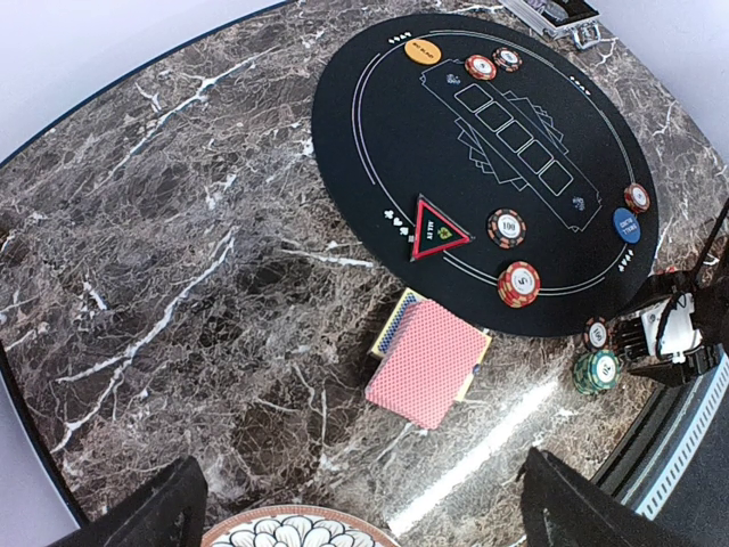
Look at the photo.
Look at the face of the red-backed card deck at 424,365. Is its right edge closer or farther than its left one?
Farther
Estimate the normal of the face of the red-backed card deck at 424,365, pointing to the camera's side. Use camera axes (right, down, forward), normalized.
(0.11, -0.27, -0.96)
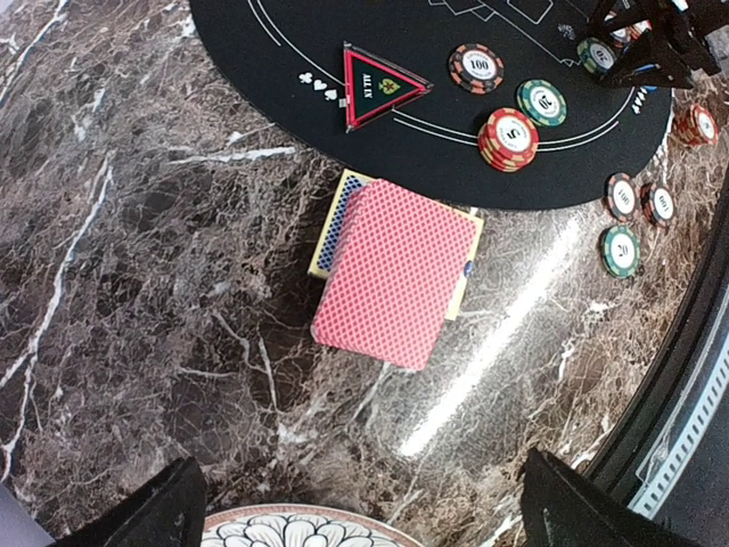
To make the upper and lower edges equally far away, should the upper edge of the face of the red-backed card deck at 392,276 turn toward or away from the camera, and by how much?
Turn it 3° toward the camera
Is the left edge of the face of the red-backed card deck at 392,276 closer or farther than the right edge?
Closer
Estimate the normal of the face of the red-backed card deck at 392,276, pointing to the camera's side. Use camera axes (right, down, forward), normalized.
(0.10, -0.06, -0.99)
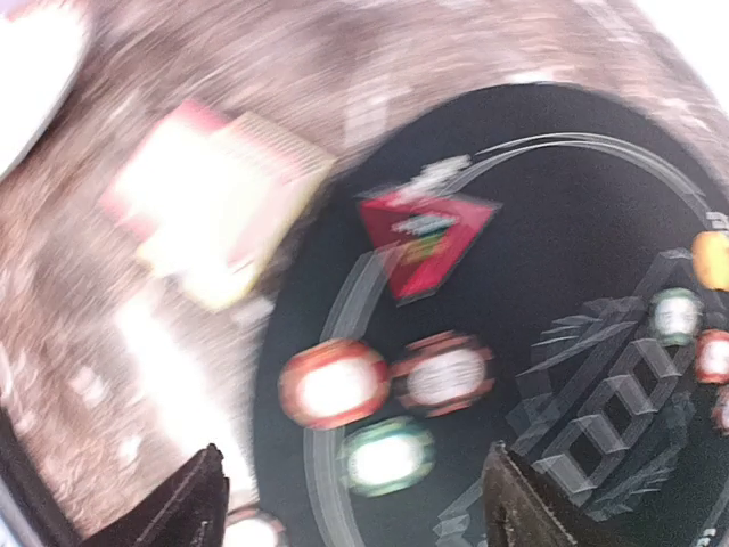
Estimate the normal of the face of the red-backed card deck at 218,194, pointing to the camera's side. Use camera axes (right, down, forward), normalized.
(0.20, 0.05, -0.98)
